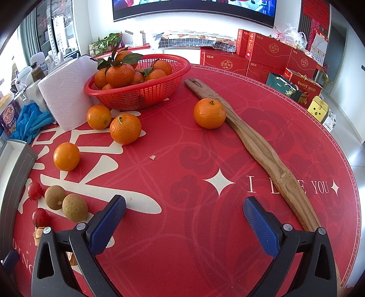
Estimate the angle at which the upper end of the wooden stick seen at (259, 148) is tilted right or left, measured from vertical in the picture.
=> 38 degrees left
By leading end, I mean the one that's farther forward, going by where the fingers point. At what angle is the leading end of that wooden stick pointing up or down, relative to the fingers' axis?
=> 40 degrees up
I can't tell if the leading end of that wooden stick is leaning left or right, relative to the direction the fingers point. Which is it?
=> Left
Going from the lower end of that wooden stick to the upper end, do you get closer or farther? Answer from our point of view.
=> Farther
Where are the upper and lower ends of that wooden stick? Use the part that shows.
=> (189, 76) and (311, 233)
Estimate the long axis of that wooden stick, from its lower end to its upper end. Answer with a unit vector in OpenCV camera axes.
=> (-0.37, -0.72, 0.58)
